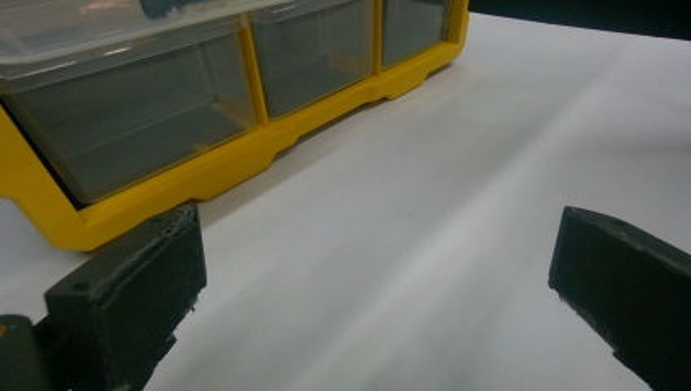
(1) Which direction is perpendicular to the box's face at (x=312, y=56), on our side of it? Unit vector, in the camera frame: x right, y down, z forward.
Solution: (0.73, 0.45, -0.51)
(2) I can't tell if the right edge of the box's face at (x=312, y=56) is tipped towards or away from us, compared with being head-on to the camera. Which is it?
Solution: away from us
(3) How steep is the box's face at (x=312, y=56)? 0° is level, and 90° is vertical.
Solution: 88 degrees
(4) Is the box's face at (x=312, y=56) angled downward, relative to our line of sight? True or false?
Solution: true
